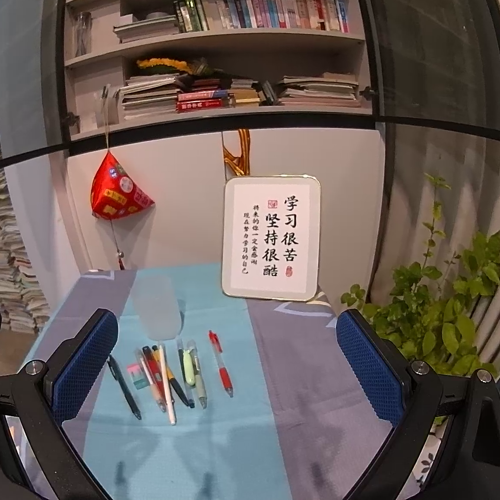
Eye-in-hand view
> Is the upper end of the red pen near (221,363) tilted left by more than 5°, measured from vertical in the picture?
Yes
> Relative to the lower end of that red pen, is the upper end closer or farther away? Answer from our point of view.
Farther away
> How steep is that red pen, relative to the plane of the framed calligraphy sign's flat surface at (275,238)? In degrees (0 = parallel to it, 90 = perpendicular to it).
55°
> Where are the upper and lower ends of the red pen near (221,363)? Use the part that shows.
(211,329) and (231,397)
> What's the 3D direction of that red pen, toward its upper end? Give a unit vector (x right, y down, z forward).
(-0.30, -0.39, 0.87)
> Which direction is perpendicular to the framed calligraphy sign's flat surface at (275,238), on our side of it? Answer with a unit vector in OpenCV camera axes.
(-0.19, 0.04, -0.98)
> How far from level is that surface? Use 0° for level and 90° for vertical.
65°
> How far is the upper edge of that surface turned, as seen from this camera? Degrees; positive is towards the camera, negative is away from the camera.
0
